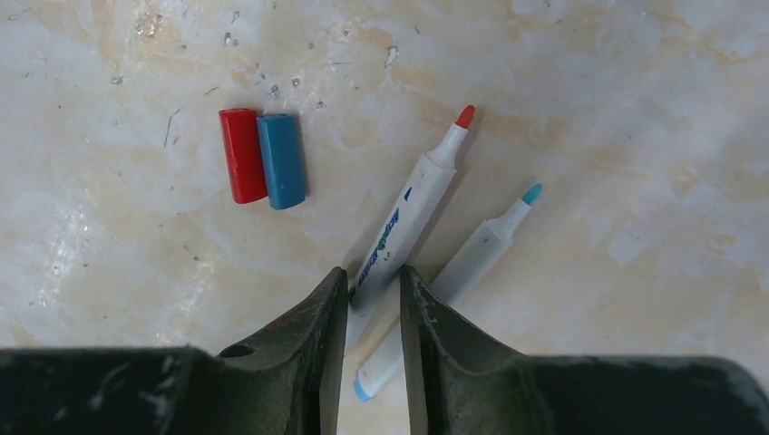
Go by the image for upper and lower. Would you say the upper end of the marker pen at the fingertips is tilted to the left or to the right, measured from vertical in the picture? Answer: To the right
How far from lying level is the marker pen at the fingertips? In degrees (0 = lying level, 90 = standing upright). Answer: 0 degrees
